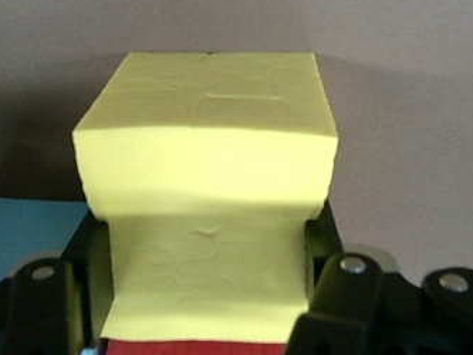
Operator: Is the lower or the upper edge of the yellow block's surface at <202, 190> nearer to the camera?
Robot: the upper edge
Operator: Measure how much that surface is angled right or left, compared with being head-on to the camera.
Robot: 5 degrees left
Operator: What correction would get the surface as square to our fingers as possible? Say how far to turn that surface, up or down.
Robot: turn it 8 degrees up
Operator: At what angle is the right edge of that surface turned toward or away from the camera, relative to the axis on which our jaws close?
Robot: 0 degrees
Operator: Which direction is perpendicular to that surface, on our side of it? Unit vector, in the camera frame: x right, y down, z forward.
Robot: [-0.01, 0.52, -0.86]
